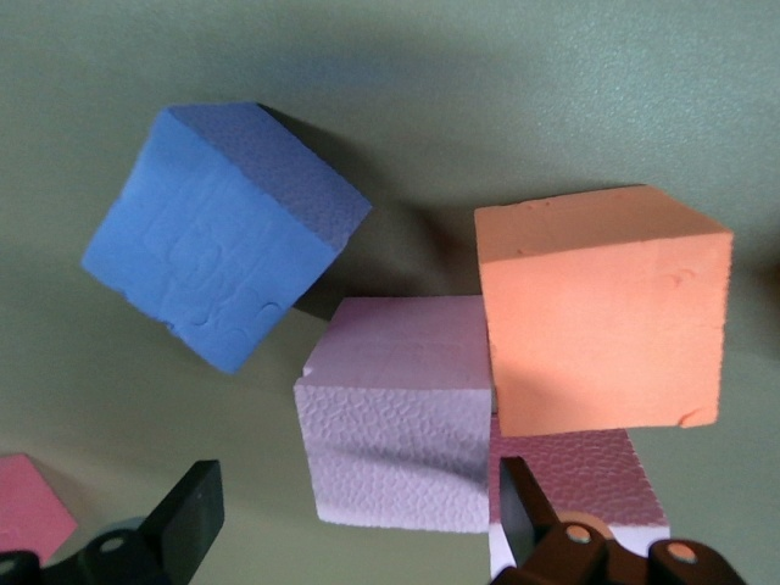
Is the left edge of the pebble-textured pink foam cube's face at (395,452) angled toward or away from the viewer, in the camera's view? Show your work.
Normal (right, down, forward): [-0.18, 0.38, -0.91]
Result: away from the viewer
